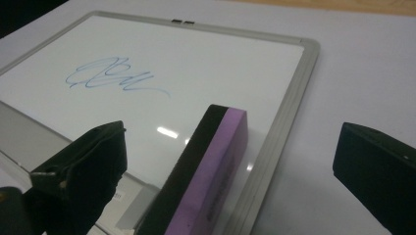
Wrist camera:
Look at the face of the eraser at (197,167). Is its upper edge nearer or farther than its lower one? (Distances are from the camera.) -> farther
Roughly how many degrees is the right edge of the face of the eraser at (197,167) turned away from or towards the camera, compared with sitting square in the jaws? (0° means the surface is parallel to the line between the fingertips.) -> 7 deg towards the camera
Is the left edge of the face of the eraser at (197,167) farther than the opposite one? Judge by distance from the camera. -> yes
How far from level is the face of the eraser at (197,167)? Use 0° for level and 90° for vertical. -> 2 deg
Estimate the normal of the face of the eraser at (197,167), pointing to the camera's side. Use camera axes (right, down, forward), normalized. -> x=-0.11, y=-0.63, z=-0.77
